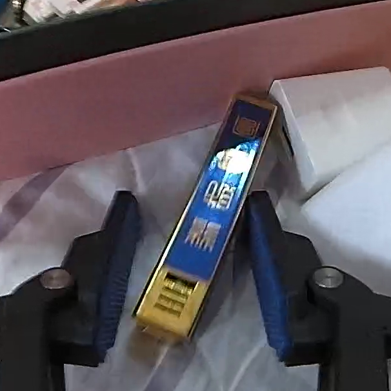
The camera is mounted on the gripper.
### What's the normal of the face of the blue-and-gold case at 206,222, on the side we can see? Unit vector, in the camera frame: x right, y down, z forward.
[0.05, -0.33, -0.94]

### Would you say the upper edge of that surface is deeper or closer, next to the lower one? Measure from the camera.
Deeper

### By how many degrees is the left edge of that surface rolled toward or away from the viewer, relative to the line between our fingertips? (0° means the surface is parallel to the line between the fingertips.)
Toward the viewer by 1 degree

